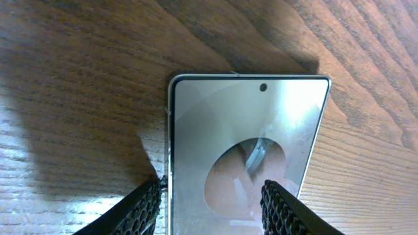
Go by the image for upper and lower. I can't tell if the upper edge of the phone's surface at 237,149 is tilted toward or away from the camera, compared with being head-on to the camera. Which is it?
Toward the camera.
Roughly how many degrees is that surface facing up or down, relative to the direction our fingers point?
2° up.
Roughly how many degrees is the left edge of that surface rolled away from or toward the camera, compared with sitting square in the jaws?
21° toward the camera.
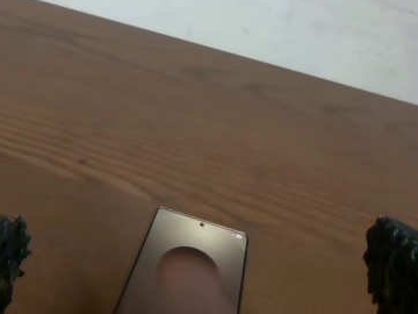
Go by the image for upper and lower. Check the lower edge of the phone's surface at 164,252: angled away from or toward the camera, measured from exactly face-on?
Toward the camera.
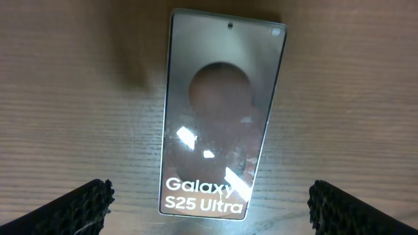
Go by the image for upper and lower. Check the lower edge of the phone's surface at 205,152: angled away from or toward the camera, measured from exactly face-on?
Away from the camera.
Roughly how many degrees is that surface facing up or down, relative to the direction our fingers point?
7° up.
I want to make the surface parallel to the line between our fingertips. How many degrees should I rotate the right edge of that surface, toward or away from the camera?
Turn it 2° toward the camera.
